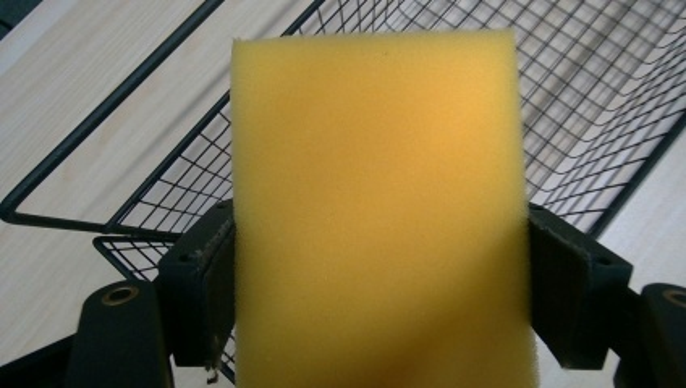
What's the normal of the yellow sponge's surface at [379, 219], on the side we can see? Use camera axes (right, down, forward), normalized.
[-0.01, -0.02, -1.00]
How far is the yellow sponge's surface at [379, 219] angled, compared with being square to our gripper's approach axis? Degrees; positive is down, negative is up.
-19
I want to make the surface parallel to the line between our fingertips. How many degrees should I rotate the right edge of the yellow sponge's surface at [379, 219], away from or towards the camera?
turn it away from the camera by 1°
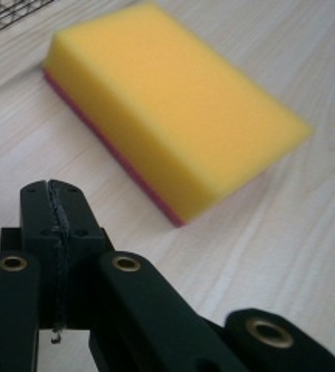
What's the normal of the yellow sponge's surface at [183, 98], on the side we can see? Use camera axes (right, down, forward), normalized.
[0.44, -0.47, -0.77]
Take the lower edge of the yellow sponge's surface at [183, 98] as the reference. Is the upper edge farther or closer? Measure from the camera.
farther
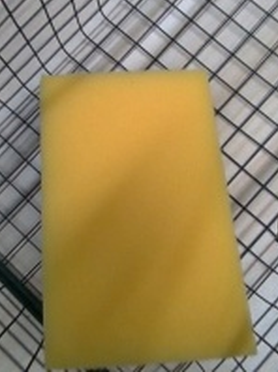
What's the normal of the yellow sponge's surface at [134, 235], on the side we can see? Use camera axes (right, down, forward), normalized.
[0.12, -0.23, -0.97]
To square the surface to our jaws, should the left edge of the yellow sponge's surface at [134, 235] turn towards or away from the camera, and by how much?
0°
